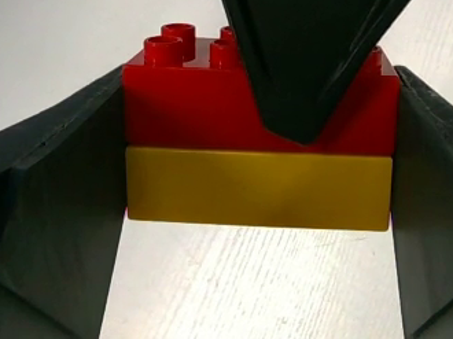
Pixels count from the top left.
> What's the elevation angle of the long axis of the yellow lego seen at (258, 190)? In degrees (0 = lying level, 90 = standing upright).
17°.
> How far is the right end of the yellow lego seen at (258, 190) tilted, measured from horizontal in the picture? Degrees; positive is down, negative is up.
3
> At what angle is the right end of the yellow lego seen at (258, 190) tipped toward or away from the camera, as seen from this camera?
3° toward the camera.
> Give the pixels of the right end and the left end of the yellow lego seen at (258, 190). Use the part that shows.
(392, 196) and (123, 184)
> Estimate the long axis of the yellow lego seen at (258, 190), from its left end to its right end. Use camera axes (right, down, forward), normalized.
(0.99, 0.05, -0.11)
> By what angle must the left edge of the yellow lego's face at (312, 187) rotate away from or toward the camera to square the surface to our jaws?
Turn it 7° toward the camera.
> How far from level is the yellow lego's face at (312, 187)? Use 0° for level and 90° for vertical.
50°.
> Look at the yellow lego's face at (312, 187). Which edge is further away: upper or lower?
The lower edge.
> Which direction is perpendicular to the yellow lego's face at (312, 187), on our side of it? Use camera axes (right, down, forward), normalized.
(-0.20, 0.64, -0.74)
